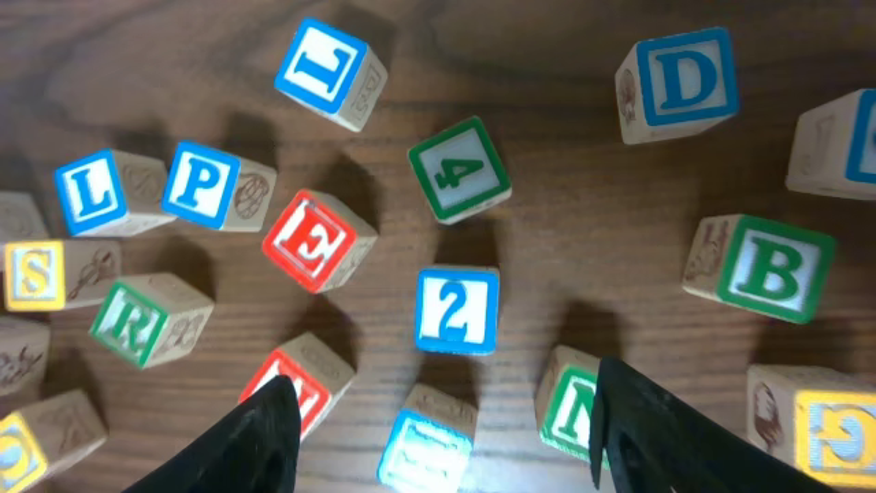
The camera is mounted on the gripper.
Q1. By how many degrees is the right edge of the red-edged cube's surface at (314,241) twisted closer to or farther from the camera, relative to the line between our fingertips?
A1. 8° closer to the camera

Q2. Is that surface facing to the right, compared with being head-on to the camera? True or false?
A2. False

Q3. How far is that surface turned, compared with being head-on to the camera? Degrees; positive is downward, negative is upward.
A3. 0

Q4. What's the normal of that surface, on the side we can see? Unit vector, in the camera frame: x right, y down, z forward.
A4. (-0.14, 0.01, -0.99)

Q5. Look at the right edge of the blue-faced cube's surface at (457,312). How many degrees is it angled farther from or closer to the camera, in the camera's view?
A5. 6° closer to the camera

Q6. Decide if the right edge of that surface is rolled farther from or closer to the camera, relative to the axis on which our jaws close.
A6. Closer to the camera

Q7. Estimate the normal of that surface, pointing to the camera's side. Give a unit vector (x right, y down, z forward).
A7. (-0.15, 0.01, -0.99)

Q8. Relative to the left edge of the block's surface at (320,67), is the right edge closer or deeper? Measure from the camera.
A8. Closer

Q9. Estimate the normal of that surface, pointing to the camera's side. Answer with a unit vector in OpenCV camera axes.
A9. (-0.15, 0.02, -0.99)

